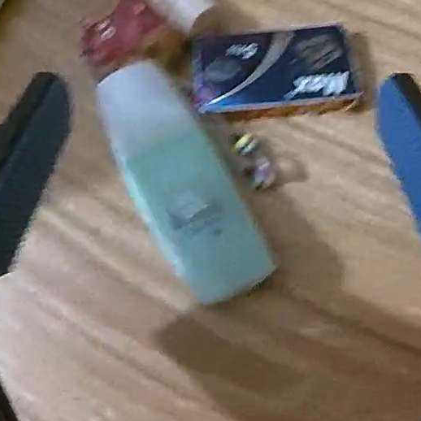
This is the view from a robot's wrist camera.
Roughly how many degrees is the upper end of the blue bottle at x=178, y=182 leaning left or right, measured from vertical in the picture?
27° left
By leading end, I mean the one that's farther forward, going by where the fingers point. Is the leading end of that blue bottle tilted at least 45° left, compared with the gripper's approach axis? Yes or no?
no
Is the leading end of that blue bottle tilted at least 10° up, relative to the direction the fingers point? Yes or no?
yes
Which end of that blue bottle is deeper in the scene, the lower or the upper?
upper
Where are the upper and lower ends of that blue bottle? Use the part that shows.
x=123, y=67 and x=238, y=294
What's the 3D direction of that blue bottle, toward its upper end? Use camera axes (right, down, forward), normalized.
x=-0.44, y=-0.87, z=0.23
